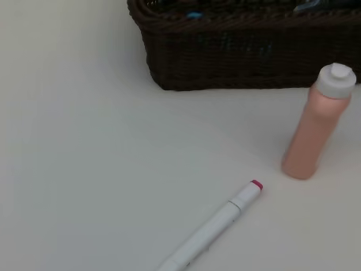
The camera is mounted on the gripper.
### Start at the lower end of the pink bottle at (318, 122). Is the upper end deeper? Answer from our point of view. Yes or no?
no

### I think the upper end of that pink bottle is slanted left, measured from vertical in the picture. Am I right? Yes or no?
no

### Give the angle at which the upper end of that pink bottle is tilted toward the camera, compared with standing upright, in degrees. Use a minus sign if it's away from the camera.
-9

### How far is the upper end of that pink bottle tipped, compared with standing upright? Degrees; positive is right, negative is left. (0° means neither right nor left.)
-1

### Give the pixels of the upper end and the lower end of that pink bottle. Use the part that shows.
(343, 65) and (294, 177)

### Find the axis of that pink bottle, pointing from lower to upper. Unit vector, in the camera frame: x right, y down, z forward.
[0.14, -0.78, -0.62]

